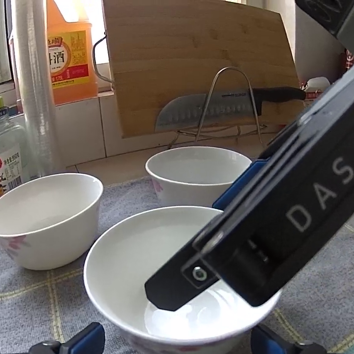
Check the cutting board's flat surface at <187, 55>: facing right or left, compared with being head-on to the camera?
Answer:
Right.
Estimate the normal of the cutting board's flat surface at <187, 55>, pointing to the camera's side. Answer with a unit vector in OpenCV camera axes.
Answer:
[0.37, -0.03, -0.93]
